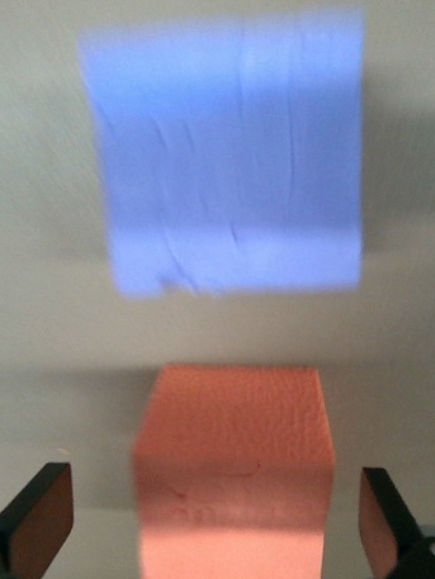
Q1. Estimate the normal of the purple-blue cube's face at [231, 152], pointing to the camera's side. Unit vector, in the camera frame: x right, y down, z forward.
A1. [-0.08, 0.23, -0.97]

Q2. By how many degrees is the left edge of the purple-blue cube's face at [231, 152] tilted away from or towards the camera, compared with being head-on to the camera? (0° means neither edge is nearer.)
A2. Away by 3 deg

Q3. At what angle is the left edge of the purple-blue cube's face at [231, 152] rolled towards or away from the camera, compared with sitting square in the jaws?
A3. Away by 1 deg

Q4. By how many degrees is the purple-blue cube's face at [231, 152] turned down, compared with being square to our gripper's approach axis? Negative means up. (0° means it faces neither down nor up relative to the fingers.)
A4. 10

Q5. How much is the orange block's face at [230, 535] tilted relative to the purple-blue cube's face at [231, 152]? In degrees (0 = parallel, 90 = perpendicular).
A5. 2 deg

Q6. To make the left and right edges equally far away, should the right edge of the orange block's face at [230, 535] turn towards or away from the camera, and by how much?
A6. Turn it away from the camera by 5 deg

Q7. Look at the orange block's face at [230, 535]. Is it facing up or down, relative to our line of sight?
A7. Down

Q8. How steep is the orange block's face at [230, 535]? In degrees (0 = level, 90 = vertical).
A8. 1 deg

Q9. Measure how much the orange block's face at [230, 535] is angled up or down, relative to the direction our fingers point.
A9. Down by 12 deg

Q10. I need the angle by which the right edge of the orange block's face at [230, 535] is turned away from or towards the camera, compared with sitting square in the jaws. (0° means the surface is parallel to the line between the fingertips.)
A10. Towards by 2 deg

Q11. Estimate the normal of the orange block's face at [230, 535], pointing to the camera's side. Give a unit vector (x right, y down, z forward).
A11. [-0.10, 0.26, -0.96]

